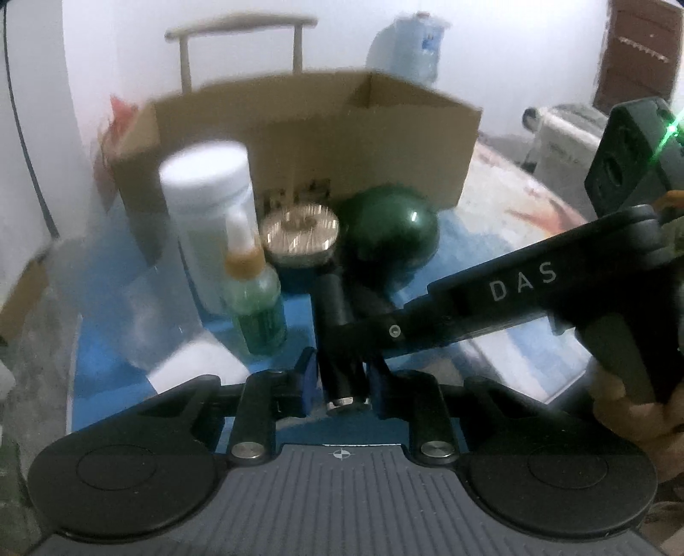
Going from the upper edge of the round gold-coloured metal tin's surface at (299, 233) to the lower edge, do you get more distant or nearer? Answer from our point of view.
Nearer
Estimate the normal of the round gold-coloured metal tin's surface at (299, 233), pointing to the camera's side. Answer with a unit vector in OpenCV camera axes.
x=0.10, y=-0.60, z=-0.79
